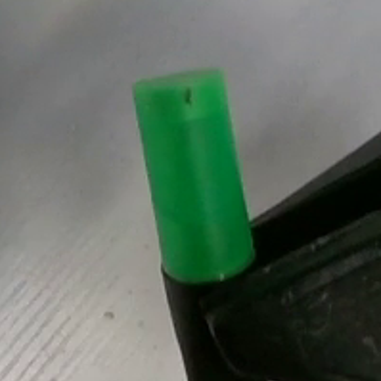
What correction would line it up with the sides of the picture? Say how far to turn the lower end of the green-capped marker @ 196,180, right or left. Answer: Turn it left by 10 deg.
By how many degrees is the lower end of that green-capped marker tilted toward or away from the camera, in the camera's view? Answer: Away by 13 deg.
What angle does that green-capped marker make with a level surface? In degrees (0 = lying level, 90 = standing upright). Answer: 1 deg.
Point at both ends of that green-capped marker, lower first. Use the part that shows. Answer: 213,282 and 178,73
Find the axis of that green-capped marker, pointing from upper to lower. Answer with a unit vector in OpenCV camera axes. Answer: [0.16, 0.96, 0.24]
